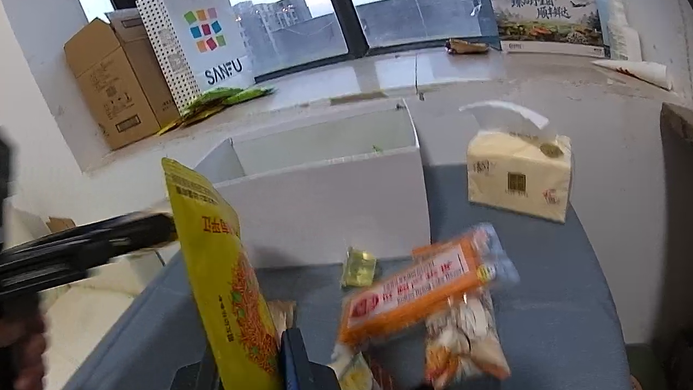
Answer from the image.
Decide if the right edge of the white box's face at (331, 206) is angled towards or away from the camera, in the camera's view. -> towards
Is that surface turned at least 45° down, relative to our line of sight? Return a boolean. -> false
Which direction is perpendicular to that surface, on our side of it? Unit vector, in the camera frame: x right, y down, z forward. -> [-0.08, 0.49, -0.87]
